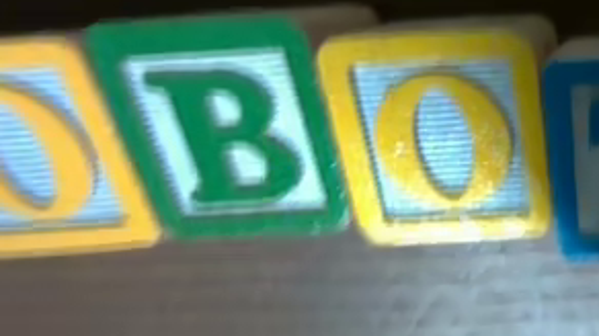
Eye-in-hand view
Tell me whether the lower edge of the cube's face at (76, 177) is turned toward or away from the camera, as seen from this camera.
Away
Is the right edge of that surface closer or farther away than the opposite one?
Closer
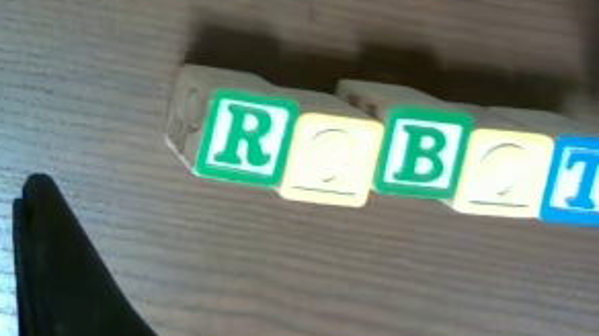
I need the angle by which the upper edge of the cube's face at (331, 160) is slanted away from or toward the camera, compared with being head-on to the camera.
Toward by 27°
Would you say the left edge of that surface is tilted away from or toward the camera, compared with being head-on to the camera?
Toward
